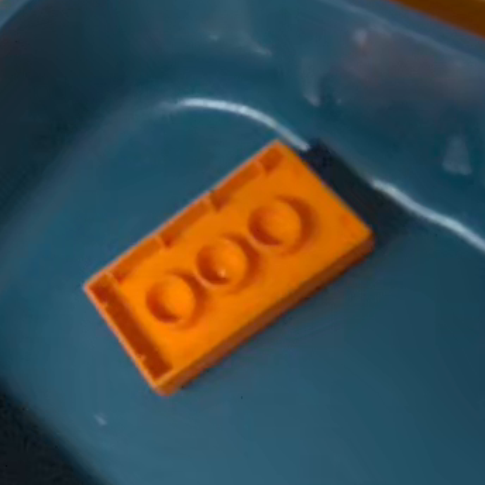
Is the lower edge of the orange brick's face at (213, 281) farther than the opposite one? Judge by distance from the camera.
no
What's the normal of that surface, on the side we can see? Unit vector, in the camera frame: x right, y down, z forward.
[-0.19, -0.30, -0.93]
